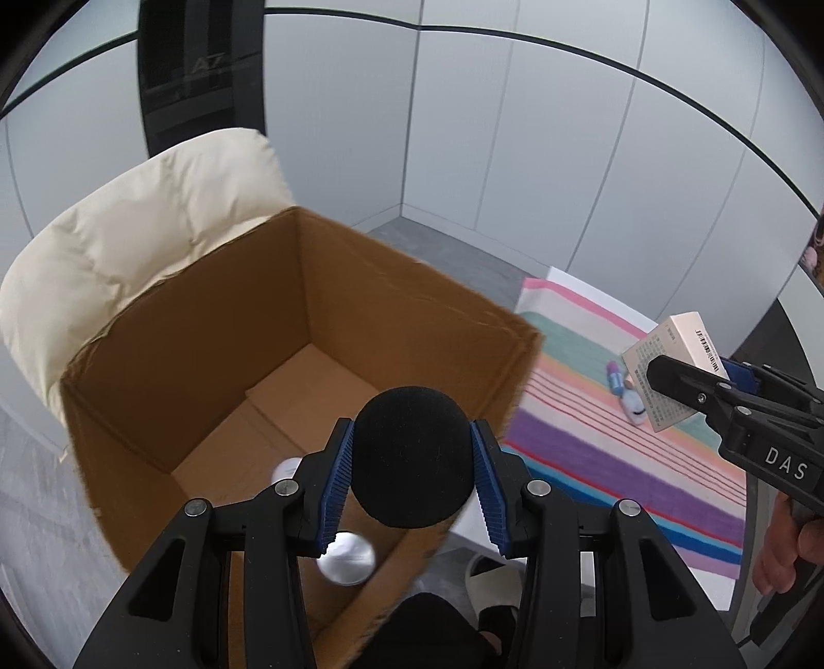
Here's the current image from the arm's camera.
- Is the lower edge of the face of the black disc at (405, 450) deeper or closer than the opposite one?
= closer
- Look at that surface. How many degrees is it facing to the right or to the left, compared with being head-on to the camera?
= 3 degrees to the right
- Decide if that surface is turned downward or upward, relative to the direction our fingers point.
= upward
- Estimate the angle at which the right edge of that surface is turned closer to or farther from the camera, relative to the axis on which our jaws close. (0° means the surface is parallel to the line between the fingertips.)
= 3 degrees farther from the camera
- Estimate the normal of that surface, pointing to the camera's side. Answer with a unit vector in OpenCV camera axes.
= (0.07, -0.49, -0.87)
